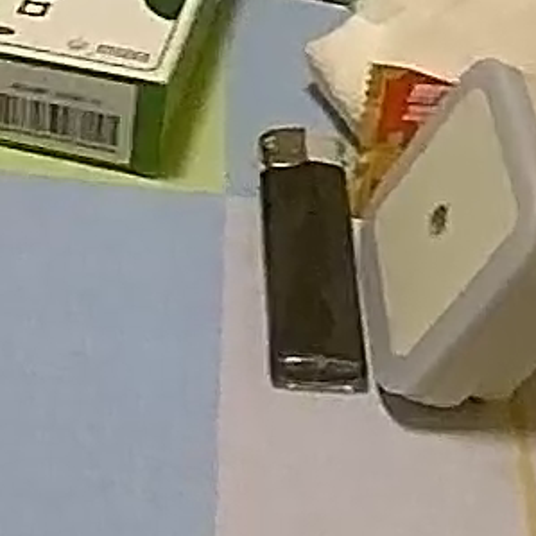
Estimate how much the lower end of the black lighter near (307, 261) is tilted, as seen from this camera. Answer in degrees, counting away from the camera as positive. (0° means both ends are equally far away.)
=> -43
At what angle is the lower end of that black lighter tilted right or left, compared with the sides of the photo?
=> 5° right
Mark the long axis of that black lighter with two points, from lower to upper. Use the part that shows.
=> (320, 397) and (295, 125)
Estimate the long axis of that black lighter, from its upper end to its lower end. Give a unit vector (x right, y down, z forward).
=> (0.05, 0.74, -0.67)
